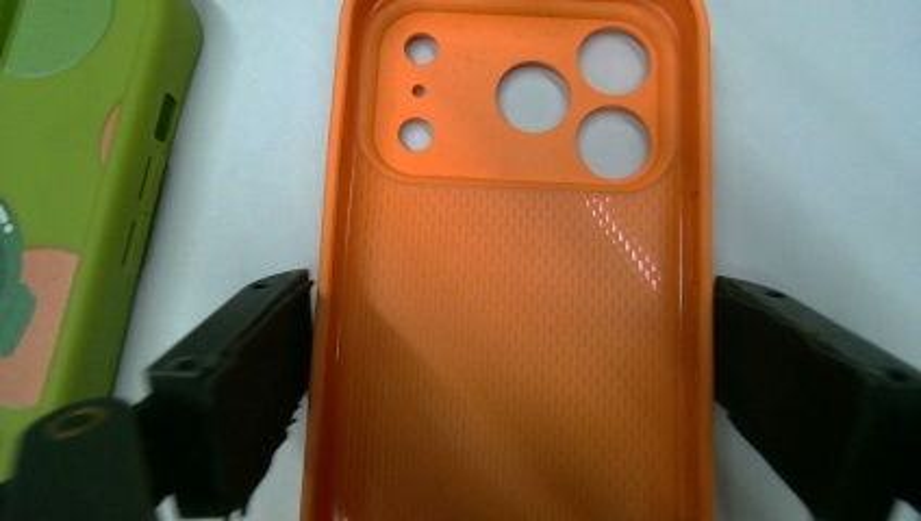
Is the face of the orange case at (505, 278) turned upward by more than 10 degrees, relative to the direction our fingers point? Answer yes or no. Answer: yes
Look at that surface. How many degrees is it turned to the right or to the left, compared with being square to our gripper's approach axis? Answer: left by 2 degrees
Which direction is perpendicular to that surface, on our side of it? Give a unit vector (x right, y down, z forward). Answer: (-0.03, -0.13, -0.99)
